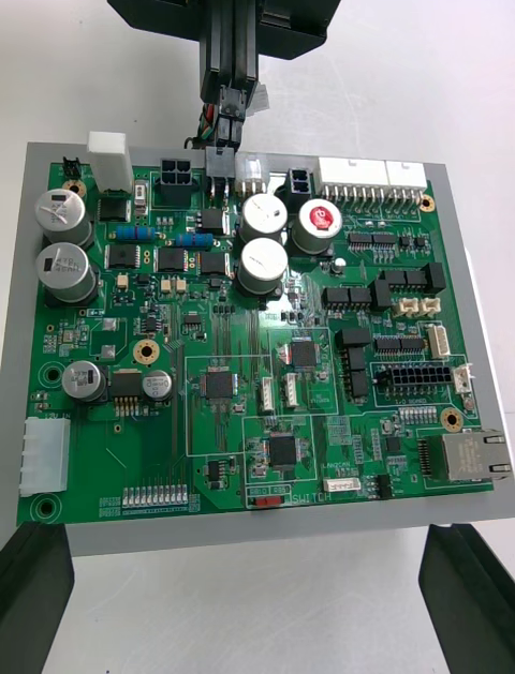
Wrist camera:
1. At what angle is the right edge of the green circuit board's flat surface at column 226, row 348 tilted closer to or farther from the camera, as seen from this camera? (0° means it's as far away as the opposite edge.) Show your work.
Normal (right, down, forward): x=0.16, y=-0.27, z=-0.95
Result: 6 degrees farther
